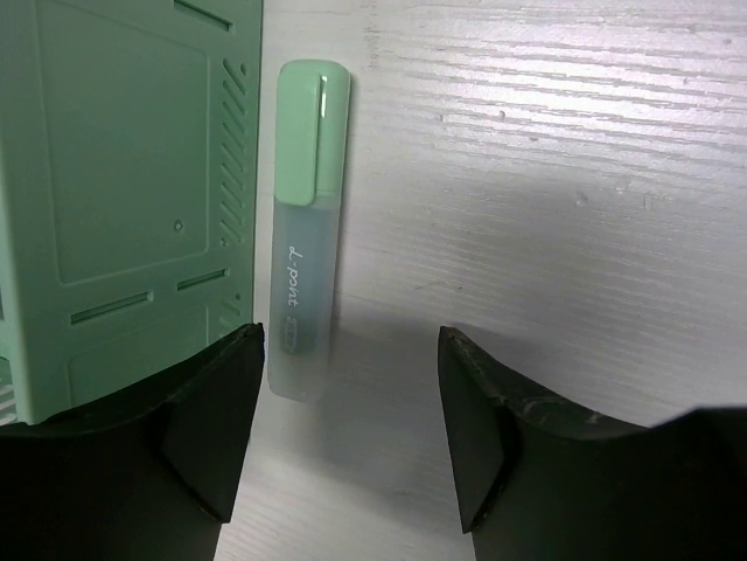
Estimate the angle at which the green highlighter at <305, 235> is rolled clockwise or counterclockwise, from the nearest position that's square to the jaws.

clockwise by 8 degrees

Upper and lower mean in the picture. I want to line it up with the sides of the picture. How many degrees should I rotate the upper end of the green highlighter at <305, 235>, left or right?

turn it left by 5 degrees

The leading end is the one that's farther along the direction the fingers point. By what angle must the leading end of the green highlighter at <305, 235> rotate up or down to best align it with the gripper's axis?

turn it down by 56 degrees

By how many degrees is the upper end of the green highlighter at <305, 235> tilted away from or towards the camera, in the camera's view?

towards by 13 degrees

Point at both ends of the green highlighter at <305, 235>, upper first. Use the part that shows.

<320, 60> and <291, 400>

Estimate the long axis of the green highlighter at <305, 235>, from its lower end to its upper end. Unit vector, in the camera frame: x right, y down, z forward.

x=0.12, y=-0.95, z=-0.27

